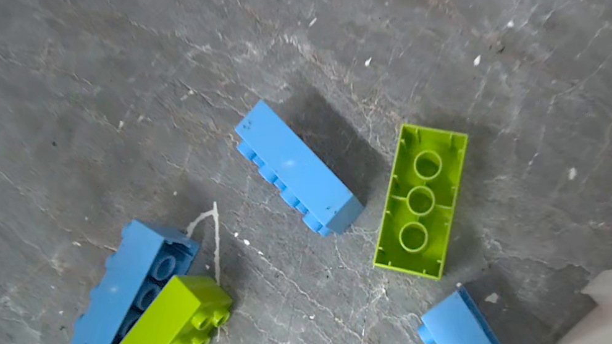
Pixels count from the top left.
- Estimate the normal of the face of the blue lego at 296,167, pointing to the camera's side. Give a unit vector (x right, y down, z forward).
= (-0.30, -0.24, -0.92)
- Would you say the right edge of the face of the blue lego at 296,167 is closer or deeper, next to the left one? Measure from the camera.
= closer
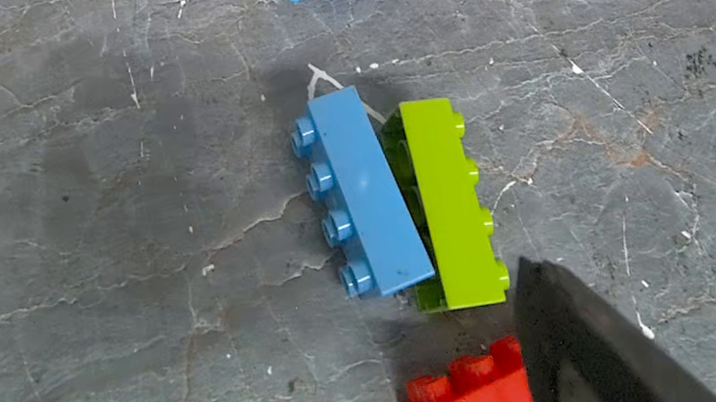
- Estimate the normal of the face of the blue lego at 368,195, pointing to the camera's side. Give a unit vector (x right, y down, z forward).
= (0.20, -0.19, -0.96)
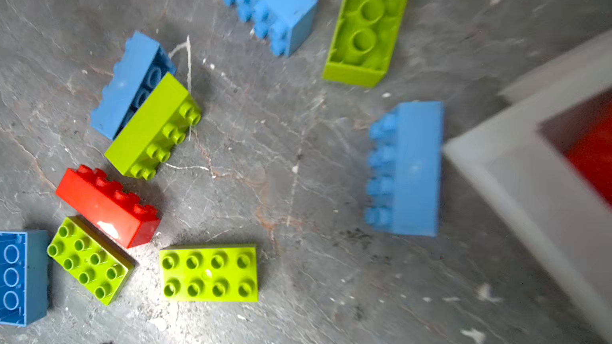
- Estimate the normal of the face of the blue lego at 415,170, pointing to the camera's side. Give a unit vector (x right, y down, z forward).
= (0.08, -0.09, -0.99)
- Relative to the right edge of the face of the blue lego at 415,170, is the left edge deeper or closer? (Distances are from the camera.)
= closer
